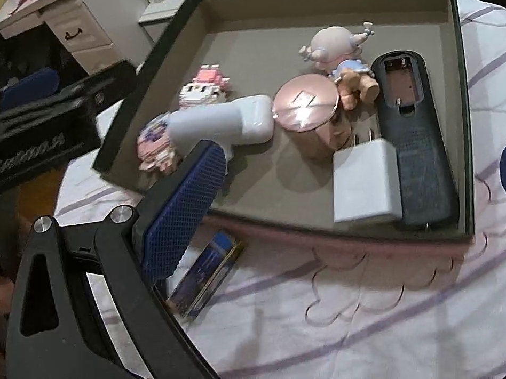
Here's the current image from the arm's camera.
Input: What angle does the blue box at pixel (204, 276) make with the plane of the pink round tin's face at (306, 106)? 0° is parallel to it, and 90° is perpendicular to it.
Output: 0°.
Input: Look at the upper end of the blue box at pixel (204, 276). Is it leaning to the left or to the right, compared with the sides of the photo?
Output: Right.
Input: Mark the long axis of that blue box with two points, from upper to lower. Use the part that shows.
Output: (234, 236) and (176, 315)
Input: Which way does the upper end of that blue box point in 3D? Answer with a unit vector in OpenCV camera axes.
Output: (0.59, -0.80, 0.03)
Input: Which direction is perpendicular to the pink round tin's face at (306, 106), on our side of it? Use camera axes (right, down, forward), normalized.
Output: (-0.42, -0.34, -0.84)
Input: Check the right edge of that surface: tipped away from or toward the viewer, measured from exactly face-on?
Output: Toward.
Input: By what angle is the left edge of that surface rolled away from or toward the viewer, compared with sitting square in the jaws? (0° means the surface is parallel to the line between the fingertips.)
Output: Away by 9°.
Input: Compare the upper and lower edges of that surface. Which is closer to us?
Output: Lower.
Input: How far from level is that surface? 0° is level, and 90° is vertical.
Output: 1°.
